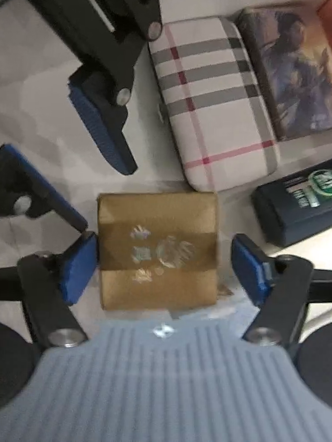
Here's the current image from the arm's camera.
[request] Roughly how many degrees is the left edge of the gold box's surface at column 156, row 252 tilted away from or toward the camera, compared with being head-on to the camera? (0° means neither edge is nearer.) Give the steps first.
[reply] Normal (right, down, forward): x=0.03, y=0.08, z=-1.00
Result: 0 degrees
